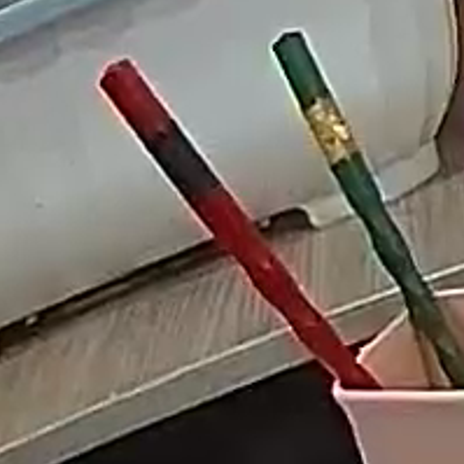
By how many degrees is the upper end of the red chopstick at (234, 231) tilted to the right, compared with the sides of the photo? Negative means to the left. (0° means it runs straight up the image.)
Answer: -38
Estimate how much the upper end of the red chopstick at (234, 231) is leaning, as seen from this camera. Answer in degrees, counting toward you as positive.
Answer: 6
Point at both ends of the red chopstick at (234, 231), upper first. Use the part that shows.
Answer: (109, 64) and (366, 395)
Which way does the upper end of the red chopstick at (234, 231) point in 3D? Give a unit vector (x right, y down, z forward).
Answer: [-0.65, -0.75, -0.11]
